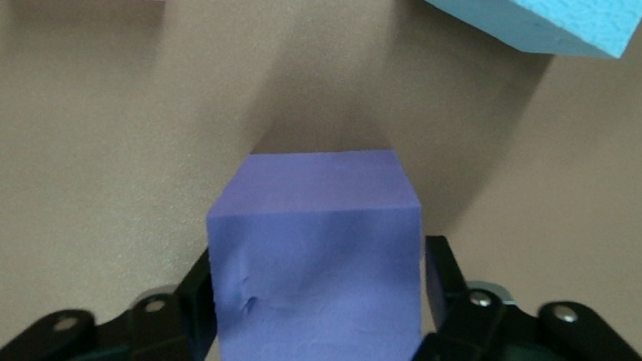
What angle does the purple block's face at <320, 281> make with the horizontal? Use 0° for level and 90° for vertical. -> 1 degree
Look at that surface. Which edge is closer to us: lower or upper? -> the upper edge
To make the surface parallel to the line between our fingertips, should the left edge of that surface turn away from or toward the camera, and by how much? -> turn it away from the camera by 2 degrees
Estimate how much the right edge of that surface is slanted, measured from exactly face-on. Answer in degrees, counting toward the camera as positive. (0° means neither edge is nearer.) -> 2
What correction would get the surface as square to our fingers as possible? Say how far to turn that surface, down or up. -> 0 degrees
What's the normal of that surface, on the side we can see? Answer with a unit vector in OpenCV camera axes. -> [-0.04, 0.31, -0.95]
